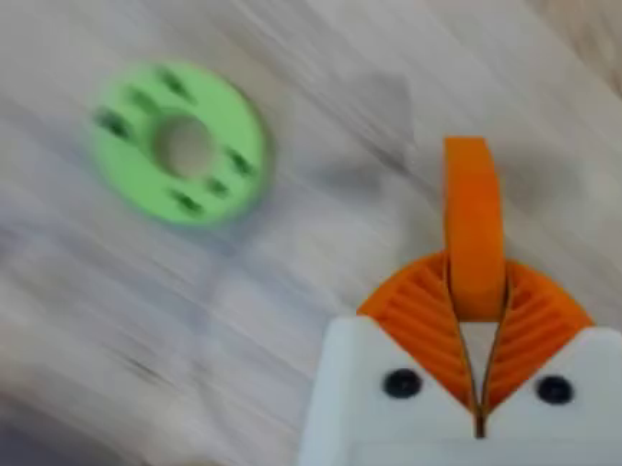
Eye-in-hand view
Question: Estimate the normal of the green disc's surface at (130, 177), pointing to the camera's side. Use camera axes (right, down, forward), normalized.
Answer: x=-0.07, y=0.17, z=-0.98

